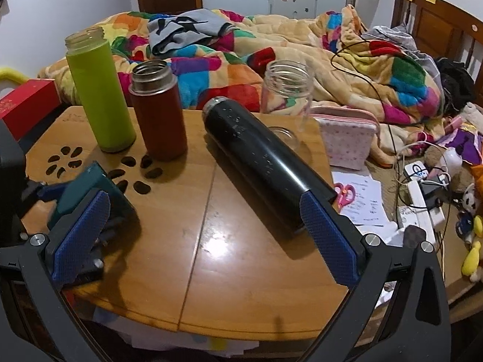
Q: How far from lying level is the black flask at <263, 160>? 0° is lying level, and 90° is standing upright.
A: 1 degree.
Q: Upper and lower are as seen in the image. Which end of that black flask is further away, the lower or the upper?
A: The upper end.
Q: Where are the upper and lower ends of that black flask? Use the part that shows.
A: <210, 100> and <313, 220>
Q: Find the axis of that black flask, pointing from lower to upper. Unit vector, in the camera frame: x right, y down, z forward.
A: x=-0.52, y=-0.71, z=0.47
